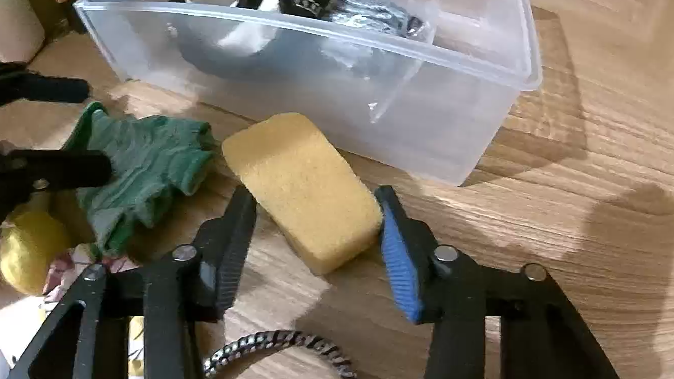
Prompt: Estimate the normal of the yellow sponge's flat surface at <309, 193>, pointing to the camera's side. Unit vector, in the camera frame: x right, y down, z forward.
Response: (0.03, -0.38, -0.92)

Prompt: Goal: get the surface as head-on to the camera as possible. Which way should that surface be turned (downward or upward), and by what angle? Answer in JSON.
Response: {"turn": "down", "degrees": 22}

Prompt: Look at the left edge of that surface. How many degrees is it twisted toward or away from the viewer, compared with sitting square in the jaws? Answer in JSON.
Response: {"direction": "away", "degrees": 2}

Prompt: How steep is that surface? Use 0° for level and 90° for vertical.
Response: 6°

